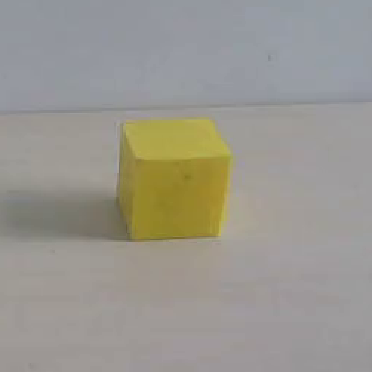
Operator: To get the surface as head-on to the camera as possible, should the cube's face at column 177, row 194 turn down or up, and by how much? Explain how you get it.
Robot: Normal (right, down, forward): x=0.18, y=0.50, z=-0.85
Result: Turn it 31° up.
